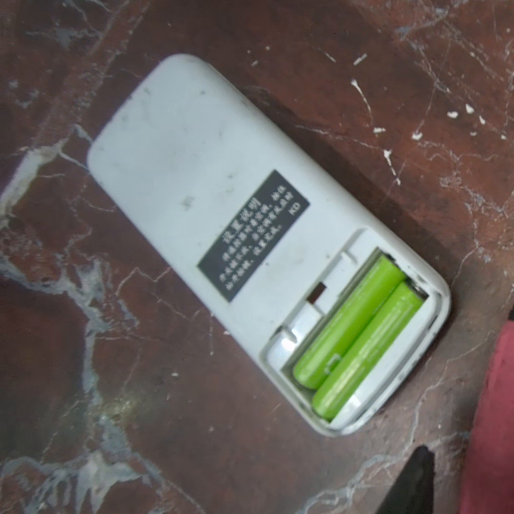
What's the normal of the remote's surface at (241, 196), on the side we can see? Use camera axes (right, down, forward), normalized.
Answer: x=-0.64, y=-0.15, z=-0.75
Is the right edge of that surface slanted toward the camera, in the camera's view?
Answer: Yes.
